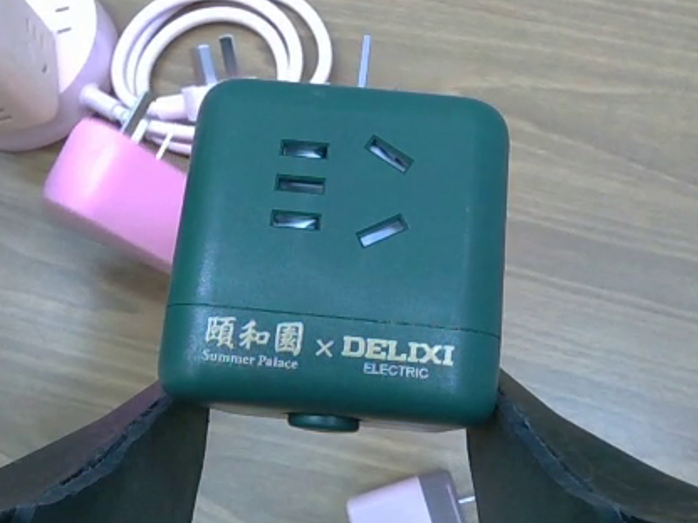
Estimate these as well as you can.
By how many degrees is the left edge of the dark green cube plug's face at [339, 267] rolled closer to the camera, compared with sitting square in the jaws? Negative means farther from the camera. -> 2
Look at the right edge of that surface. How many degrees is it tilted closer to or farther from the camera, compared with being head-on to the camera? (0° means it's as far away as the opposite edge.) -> closer by 1 deg
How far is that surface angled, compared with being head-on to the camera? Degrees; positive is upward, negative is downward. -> 14
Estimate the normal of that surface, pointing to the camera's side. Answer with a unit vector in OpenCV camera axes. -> (0.00, -0.26, -0.97)
